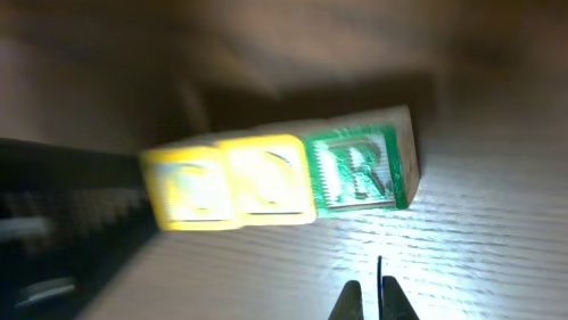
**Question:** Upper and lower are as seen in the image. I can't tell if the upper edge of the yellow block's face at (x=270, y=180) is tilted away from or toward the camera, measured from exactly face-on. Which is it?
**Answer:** toward the camera

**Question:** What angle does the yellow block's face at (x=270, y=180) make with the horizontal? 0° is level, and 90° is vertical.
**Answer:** 3°

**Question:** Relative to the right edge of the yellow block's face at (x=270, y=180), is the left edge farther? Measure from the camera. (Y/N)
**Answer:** Y

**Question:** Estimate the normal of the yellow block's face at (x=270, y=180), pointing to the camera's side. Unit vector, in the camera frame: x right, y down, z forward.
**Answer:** x=-0.47, y=0.26, z=-0.84

